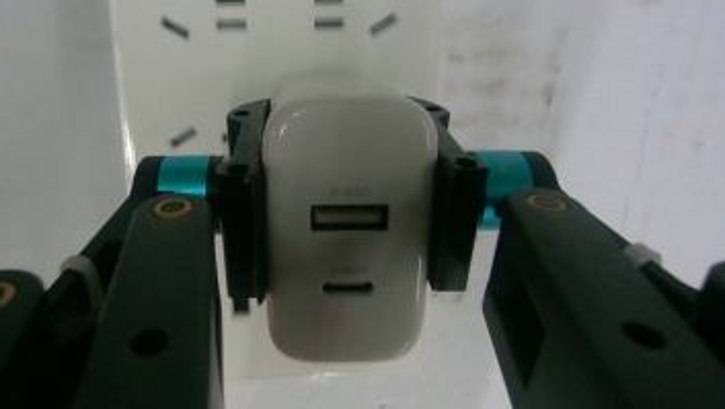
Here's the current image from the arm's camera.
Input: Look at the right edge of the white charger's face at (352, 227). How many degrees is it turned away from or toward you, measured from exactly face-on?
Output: Away by 7 degrees.
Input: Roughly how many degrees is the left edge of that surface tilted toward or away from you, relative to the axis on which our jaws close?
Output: 0 degrees.
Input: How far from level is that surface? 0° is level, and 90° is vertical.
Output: 5 degrees.
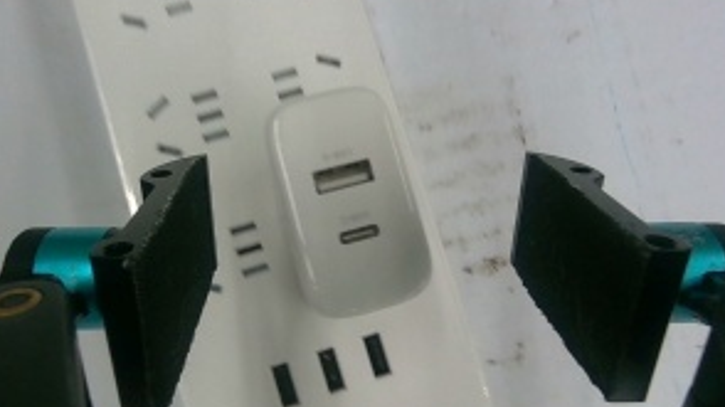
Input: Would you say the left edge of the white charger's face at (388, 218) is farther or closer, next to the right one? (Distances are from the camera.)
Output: Closer.
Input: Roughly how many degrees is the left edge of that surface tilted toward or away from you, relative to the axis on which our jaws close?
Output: Toward by 3 degrees.
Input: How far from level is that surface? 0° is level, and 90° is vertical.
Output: 1 degree.
